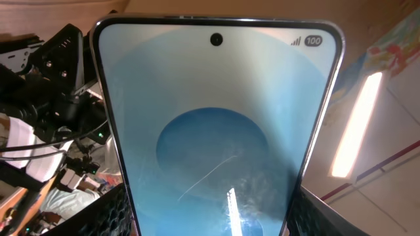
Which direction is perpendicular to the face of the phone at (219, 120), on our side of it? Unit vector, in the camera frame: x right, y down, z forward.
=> [-0.03, 0.45, -0.89]
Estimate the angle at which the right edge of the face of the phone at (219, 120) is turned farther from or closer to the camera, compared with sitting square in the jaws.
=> 1° closer
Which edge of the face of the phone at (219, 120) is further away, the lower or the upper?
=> lower
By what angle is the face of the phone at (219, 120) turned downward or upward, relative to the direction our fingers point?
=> 1° down
